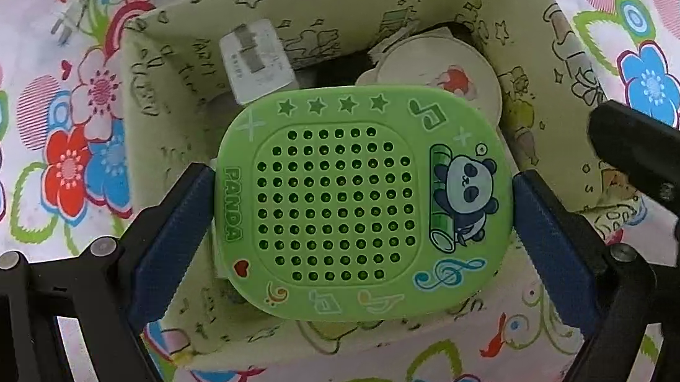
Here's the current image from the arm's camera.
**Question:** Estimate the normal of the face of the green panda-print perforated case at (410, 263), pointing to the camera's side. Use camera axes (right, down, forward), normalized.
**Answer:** (-0.06, -0.04, -1.00)

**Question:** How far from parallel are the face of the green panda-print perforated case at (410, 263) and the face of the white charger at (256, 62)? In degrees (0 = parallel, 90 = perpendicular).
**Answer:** 10°.

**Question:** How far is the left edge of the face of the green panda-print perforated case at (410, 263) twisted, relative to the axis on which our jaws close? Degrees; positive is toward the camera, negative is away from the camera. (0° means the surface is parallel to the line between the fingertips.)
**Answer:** -1

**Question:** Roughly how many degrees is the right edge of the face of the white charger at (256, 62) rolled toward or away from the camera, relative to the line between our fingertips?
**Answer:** Toward by 6°.

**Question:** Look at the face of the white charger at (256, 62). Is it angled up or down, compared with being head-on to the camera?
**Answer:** Up.

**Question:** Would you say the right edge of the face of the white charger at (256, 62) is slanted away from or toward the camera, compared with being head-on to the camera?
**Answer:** Toward.

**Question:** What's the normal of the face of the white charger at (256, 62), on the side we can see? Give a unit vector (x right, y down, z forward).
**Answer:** (-0.14, -0.20, -0.97)

